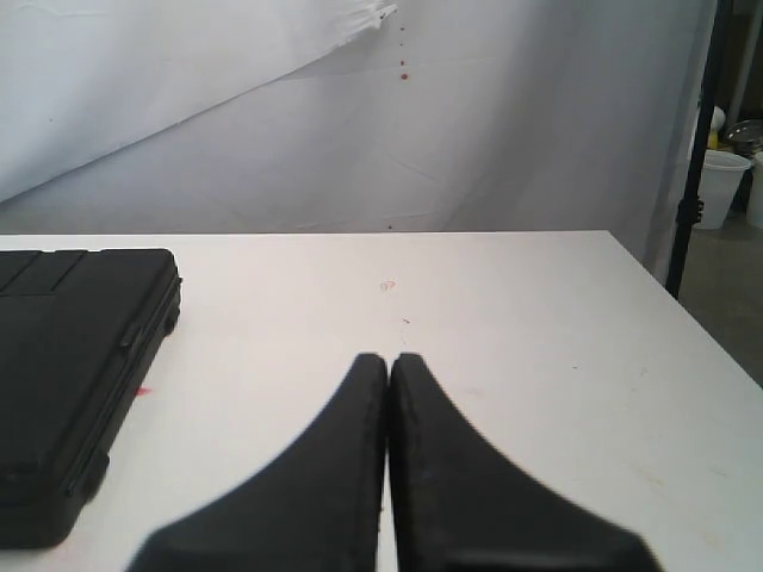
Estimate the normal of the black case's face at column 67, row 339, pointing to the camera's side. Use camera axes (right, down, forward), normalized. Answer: x=0.03, y=-0.88, z=-0.48
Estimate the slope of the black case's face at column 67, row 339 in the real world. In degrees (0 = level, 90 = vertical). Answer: 1 degree
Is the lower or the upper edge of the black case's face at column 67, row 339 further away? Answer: upper
